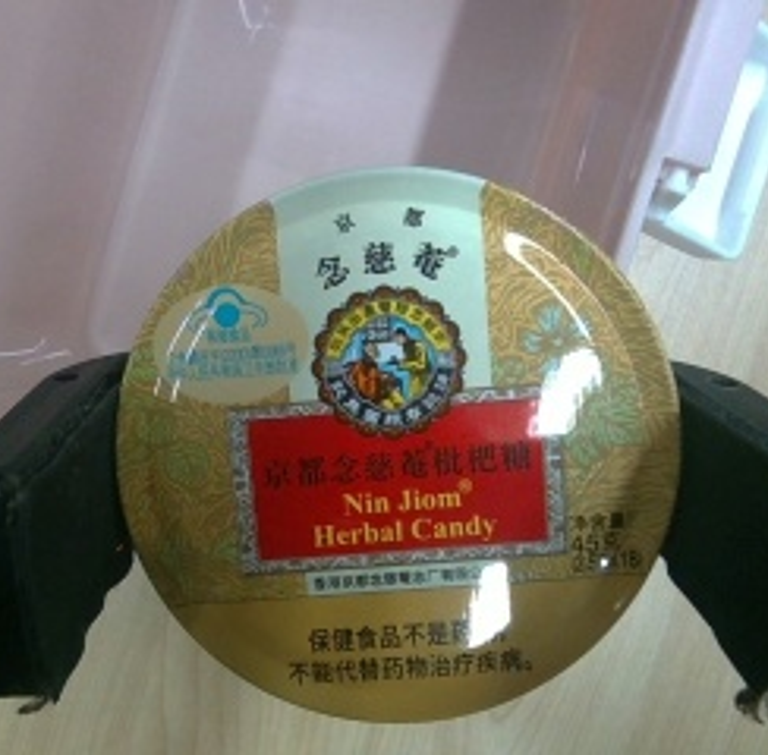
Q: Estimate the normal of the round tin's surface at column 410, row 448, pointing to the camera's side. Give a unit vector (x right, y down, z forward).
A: [0.06, 0.08, -1.00]
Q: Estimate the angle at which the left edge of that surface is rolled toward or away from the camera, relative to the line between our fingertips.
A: 2 deg away
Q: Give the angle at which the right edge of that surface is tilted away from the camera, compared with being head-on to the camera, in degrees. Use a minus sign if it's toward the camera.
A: 6
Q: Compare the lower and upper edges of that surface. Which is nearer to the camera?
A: upper
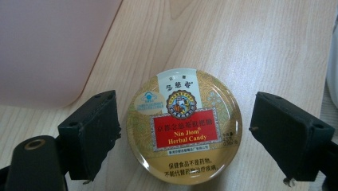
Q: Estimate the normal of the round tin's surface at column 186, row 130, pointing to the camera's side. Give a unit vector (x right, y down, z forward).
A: [-0.01, -0.20, -0.98]
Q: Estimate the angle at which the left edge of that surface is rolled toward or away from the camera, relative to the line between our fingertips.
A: 1 deg away
